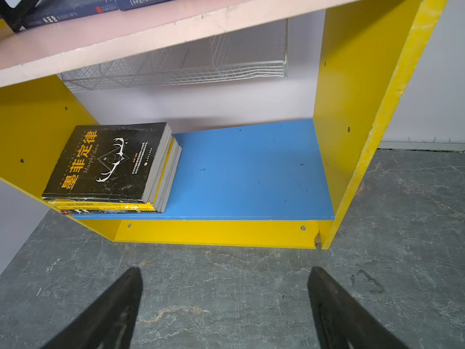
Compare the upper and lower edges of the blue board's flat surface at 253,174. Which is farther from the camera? The upper edge.
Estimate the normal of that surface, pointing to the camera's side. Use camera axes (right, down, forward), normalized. [-0.20, -0.56, -0.81]
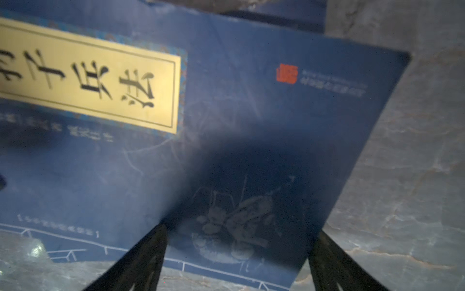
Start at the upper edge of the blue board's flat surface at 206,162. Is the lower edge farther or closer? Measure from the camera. Farther.
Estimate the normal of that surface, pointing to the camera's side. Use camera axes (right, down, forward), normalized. [-0.10, 0.39, -0.92]
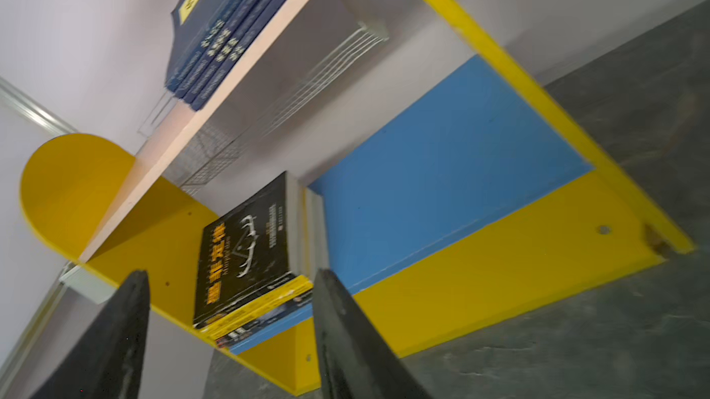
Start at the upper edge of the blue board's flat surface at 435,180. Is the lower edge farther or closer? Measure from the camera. Closer.
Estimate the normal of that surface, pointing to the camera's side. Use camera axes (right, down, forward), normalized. [-0.66, -0.47, -0.59]
